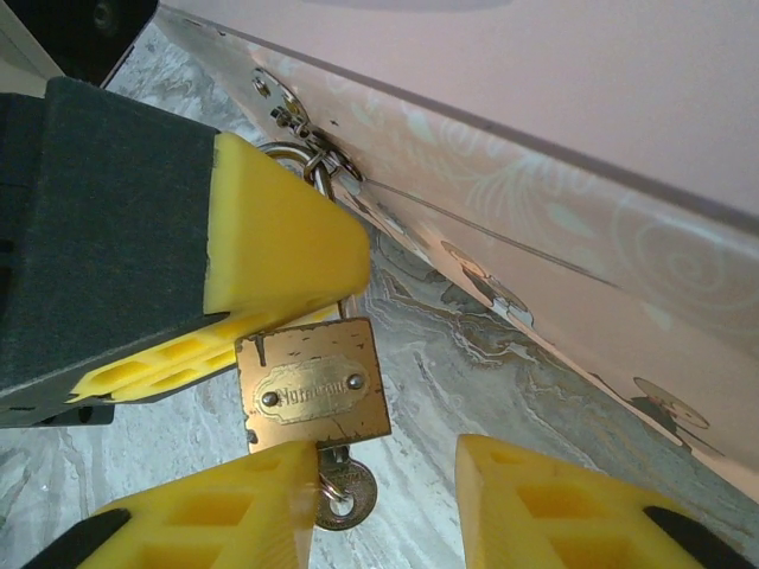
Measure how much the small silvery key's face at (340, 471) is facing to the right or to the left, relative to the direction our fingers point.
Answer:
9° to the right
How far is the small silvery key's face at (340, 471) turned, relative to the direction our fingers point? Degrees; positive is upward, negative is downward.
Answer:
41
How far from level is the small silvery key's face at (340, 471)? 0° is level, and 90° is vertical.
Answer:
41°
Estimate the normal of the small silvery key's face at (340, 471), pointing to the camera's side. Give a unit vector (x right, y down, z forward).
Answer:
x=0.11, y=-0.28, z=-0.95
